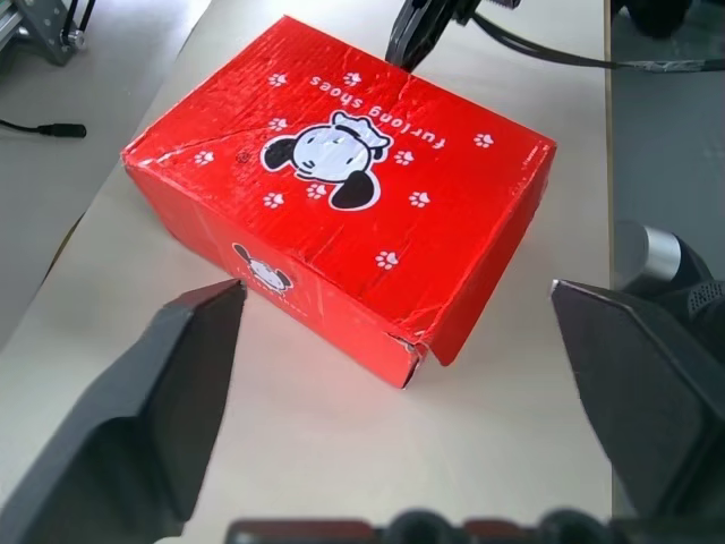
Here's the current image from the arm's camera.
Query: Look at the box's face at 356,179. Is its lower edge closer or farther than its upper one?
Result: Closer.
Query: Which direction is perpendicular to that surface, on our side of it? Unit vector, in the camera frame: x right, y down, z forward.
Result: [-0.01, -0.44, -0.90]
